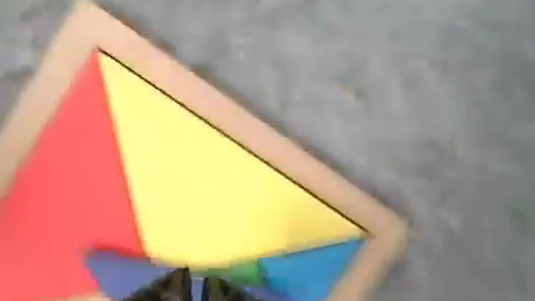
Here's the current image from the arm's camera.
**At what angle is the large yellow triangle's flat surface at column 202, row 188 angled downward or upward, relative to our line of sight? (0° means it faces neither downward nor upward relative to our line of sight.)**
down by 8 degrees

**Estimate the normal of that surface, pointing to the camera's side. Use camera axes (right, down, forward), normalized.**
(0.17, 0.08, -0.98)

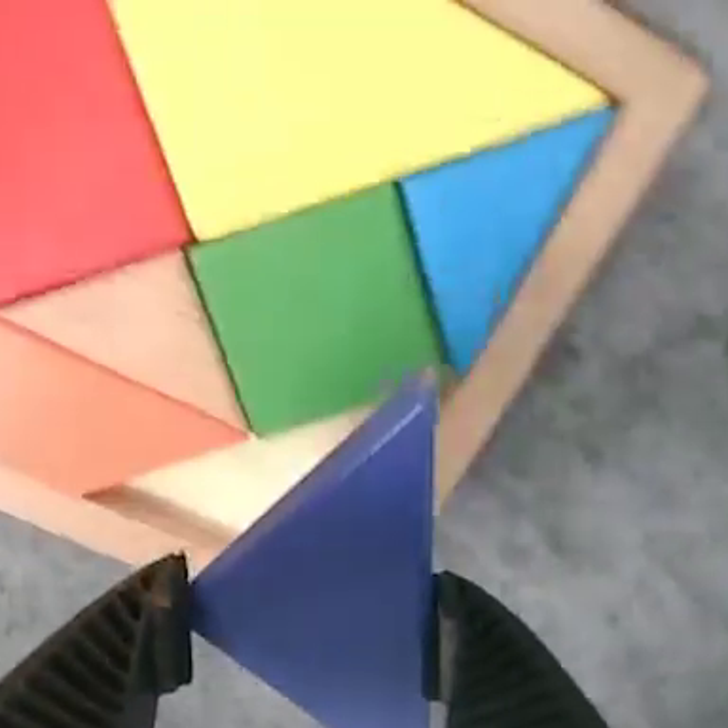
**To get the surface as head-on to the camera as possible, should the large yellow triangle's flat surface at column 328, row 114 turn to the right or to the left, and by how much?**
turn it left by 3 degrees

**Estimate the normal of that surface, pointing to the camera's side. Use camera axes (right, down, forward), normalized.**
(0.09, 0.29, -0.95)

